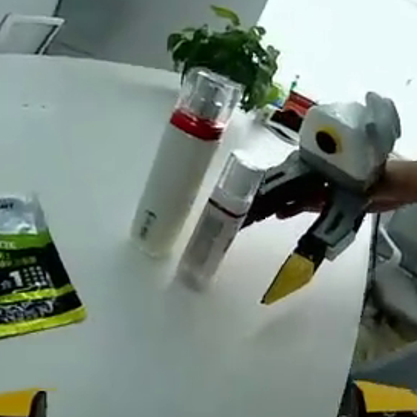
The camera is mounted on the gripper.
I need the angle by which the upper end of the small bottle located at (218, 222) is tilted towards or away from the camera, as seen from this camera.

Towards the camera by 29 degrees

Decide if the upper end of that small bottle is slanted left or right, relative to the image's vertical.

Right

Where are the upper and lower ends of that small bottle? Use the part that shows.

(247, 157) and (190, 286)

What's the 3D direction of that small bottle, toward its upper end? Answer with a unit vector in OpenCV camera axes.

[0.35, -0.83, -0.44]

